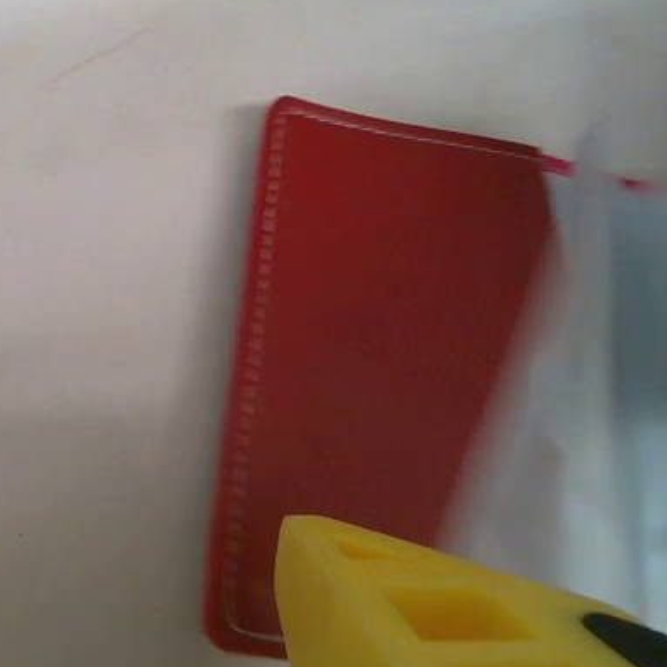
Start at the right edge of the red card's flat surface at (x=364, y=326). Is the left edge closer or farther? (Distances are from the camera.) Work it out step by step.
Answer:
Normal (right, down, forward): [0.35, -0.24, -0.91]
Result: closer
